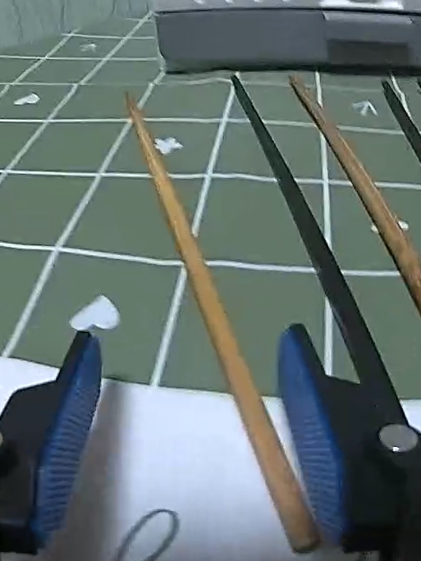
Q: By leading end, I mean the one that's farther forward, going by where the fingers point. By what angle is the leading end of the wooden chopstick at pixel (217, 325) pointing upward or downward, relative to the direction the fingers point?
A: Up by 23°
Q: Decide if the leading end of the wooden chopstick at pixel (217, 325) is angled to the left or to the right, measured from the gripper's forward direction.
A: Left
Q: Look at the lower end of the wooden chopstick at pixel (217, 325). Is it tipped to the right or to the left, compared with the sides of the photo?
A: Right
